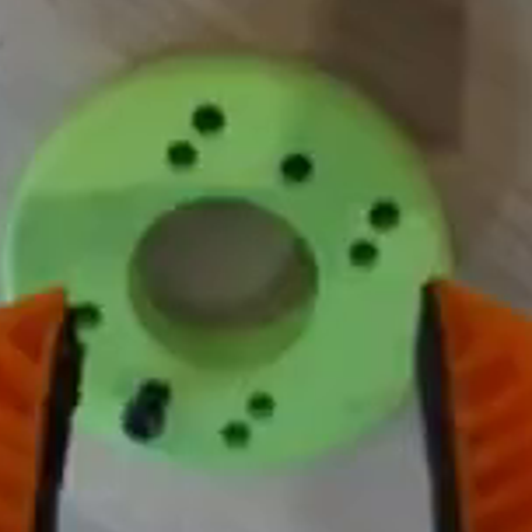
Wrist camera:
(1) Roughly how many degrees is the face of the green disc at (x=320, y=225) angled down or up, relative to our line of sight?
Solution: 21 degrees down
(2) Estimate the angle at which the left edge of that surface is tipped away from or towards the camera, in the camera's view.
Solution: 0 degrees
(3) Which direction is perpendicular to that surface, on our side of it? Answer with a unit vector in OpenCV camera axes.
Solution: [-0.04, 0.39, -0.92]
